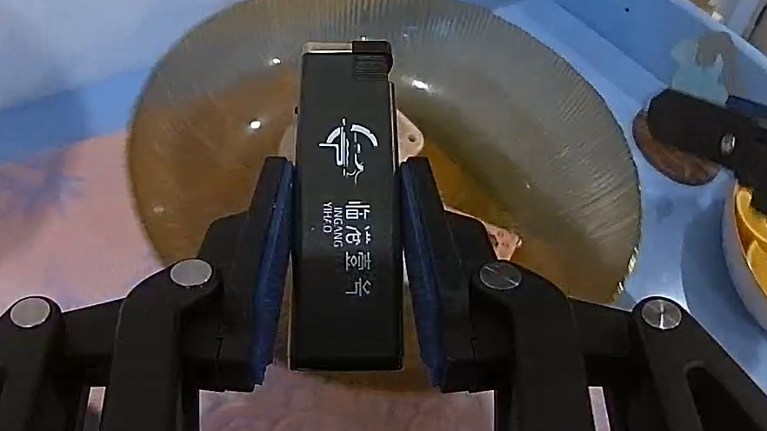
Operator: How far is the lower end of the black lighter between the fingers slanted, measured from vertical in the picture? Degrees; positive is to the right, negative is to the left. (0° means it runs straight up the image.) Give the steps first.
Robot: Ends: lower [341, 373]; upper [354, 39]
Result: -2
